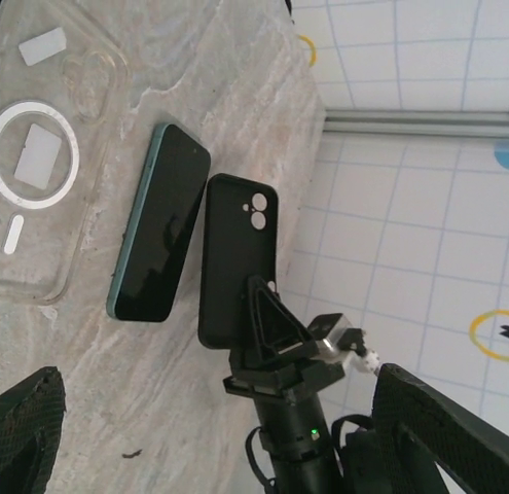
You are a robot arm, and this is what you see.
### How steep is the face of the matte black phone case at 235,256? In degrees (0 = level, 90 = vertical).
31°.

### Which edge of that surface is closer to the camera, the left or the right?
Left.

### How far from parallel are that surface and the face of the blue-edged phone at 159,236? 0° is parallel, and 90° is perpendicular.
30°.

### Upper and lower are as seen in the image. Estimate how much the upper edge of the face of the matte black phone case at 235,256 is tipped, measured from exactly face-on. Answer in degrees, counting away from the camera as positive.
4

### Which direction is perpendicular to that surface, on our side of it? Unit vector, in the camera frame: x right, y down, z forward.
x=0.63, y=-0.08, z=-0.77

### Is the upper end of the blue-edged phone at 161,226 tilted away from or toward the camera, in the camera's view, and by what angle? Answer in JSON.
{"direction": "away", "degrees": 5}

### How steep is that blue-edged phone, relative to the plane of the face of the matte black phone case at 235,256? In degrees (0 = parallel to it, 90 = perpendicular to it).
9°.

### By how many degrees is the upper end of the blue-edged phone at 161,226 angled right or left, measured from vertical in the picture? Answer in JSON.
{"direction": "right", "degrees": 15}

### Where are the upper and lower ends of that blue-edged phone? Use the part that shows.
188,128 and 136,323

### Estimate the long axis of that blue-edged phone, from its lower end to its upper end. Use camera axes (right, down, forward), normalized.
x=0.24, y=-0.97, z=0.09

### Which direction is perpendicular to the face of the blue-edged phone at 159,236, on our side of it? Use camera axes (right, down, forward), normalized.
x=0.89, y=0.19, z=-0.41

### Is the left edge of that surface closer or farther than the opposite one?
Closer.

